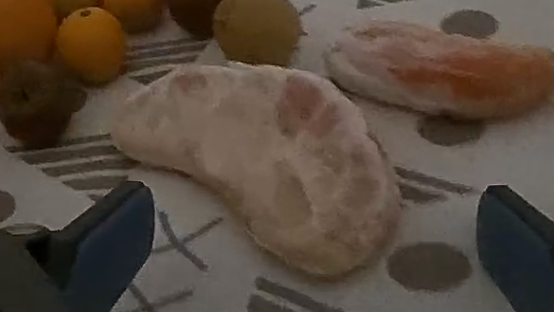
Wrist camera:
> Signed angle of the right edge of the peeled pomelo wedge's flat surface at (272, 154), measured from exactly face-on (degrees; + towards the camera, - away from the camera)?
25
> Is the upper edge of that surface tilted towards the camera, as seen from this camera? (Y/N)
N
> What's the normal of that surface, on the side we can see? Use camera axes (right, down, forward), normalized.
(-0.37, -0.46, -0.81)
